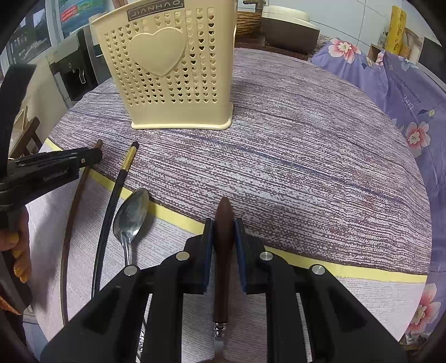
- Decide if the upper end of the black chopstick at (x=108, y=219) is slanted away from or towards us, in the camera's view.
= Away.
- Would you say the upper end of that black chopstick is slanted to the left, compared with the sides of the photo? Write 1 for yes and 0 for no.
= 0
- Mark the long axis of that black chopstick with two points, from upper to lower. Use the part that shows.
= (x=137, y=142) and (x=95, y=299)
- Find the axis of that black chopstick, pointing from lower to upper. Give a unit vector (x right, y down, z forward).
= x=0.05, y=-0.85, z=0.53
